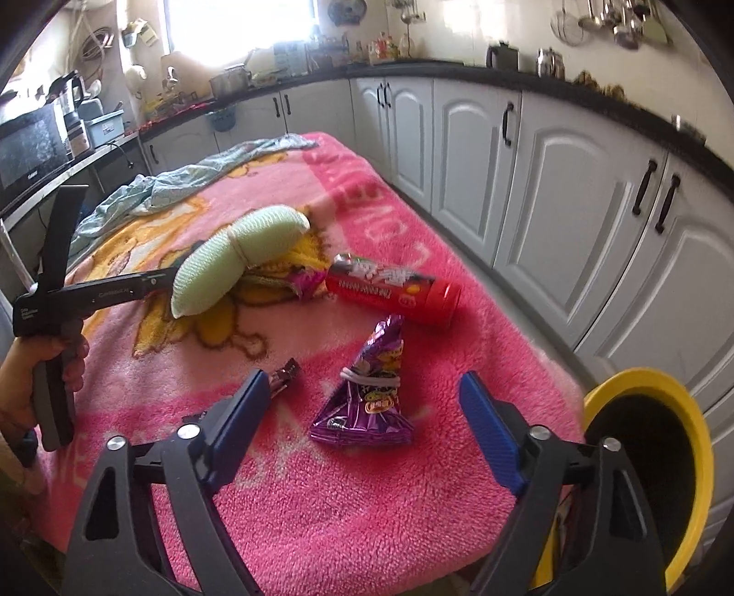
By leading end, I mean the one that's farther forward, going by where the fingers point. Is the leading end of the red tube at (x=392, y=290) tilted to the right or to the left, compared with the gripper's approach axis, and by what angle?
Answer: 60° left.
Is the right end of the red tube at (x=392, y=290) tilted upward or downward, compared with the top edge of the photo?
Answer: Down.
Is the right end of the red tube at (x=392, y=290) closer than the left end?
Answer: Yes.
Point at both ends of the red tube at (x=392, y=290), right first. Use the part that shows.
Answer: (x=456, y=310) and (x=328, y=271)
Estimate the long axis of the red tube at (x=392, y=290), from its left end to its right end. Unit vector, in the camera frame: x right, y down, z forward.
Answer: x=0.86, y=0.29, z=-0.42
